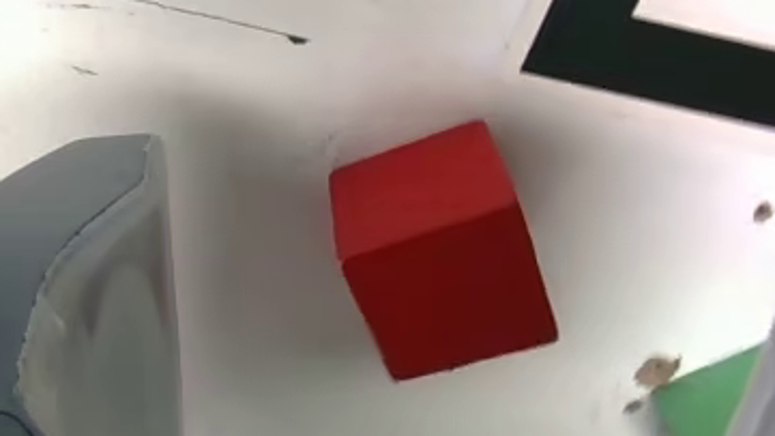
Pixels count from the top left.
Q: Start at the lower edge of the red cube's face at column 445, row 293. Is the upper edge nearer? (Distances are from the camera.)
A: yes
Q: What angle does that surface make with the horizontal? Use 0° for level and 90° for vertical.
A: 2°
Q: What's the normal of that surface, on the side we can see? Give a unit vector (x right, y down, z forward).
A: (0.12, 0.52, -0.85)
